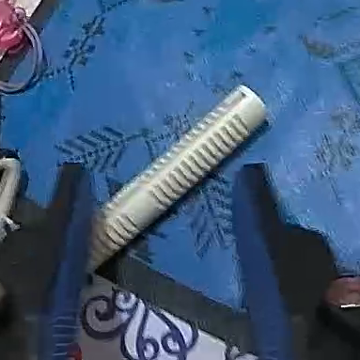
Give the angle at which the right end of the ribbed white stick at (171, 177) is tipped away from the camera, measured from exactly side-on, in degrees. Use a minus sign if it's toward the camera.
0
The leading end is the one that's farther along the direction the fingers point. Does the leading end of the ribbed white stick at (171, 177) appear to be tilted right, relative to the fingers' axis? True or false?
true
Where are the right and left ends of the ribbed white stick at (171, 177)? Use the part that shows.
(258, 97) and (82, 255)
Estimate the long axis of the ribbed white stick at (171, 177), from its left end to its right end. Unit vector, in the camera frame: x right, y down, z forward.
[0.74, -0.67, 0.01]
